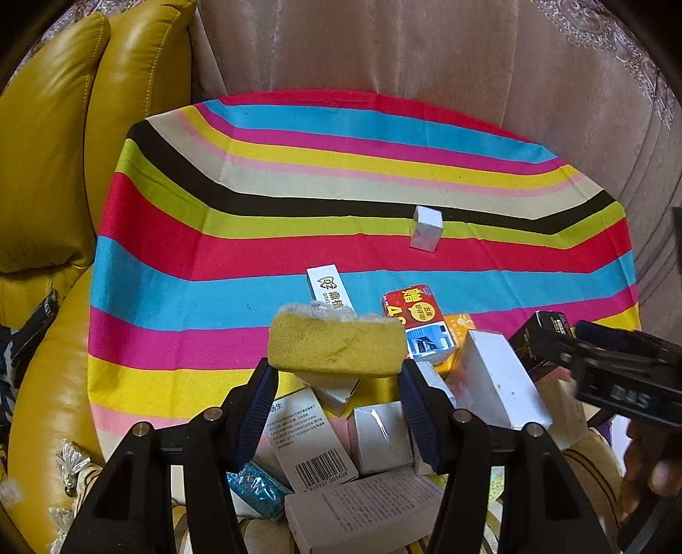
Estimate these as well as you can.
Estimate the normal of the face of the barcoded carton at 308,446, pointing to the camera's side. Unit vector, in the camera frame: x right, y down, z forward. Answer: [0.07, -0.67, -0.74]
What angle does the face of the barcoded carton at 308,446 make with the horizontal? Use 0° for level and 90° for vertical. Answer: 1°
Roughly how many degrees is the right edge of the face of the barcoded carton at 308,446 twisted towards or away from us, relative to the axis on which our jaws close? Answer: away from us by 2°
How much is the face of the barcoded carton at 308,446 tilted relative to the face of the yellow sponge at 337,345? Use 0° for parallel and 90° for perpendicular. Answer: 16°
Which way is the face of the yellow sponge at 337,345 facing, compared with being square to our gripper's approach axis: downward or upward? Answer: upward
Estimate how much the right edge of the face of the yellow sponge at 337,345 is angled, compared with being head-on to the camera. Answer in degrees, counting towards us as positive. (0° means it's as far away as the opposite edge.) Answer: -7
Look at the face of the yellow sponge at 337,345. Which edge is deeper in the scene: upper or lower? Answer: the upper edge
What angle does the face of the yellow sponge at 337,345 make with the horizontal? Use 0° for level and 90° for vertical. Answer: 17°
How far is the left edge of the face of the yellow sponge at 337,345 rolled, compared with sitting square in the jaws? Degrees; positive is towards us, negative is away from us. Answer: 6
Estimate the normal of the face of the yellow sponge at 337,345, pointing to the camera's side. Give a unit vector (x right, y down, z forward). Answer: [0.14, -0.44, -0.89]
